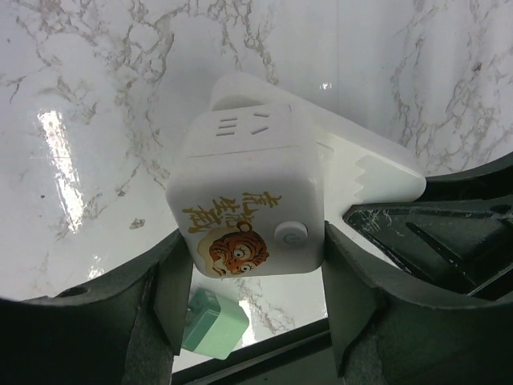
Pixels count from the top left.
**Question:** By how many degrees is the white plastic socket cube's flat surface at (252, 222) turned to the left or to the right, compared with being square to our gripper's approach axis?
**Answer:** 0 degrees

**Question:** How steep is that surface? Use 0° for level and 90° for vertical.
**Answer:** 29 degrees

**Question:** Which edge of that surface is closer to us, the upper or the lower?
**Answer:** the upper edge

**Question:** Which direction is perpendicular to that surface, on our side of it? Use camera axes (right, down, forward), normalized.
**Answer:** x=-0.01, y=0.59, z=-0.81

